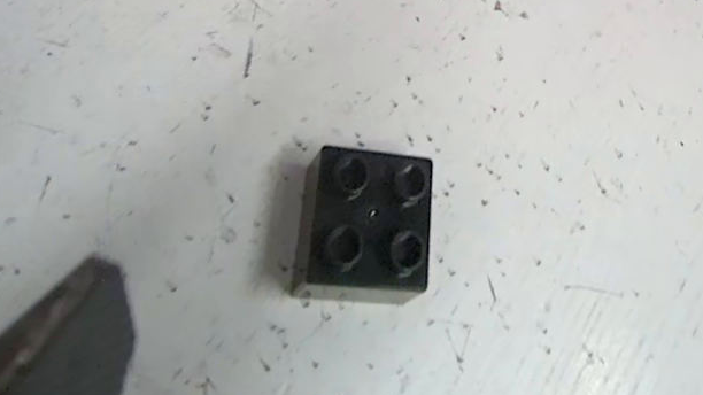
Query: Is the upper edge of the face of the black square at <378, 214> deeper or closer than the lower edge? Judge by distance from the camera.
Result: Deeper.
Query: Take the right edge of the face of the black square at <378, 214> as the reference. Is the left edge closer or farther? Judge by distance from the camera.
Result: Closer.
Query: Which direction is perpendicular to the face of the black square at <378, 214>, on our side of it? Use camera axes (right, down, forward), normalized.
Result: x=0.20, y=-0.19, z=-0.96
